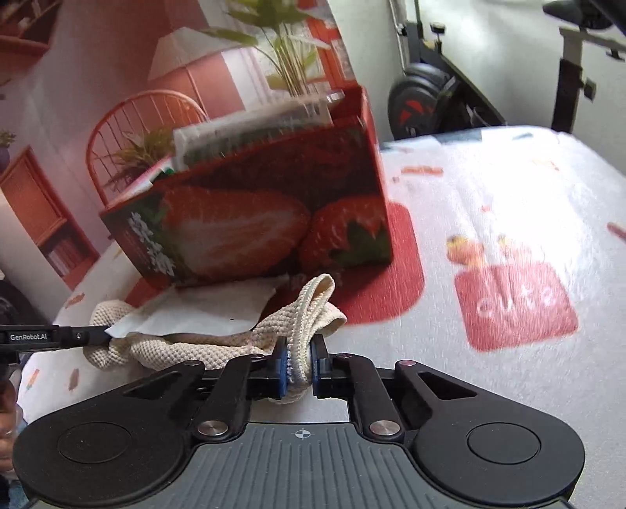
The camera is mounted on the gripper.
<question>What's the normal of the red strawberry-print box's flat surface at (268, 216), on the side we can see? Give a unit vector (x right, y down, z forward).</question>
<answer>x=-0.16, y=0.64, z=-0.75</answer>
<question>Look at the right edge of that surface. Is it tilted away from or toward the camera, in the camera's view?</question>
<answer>Toward</answer>
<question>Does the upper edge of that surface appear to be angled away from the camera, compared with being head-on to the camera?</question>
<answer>No</answer>
